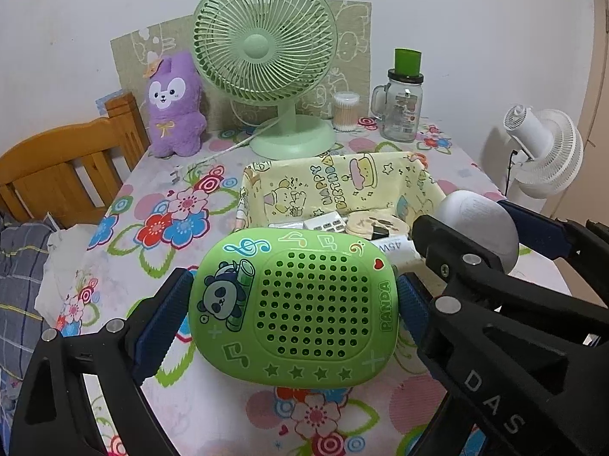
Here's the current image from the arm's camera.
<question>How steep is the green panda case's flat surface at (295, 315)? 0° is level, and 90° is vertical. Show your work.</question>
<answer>Normal (right, down, forward): x=0.05, y=-0.53, z=-0.84
Up: x=-0.04, y=-0.69, z=-0.73
Result: 12°</answer>
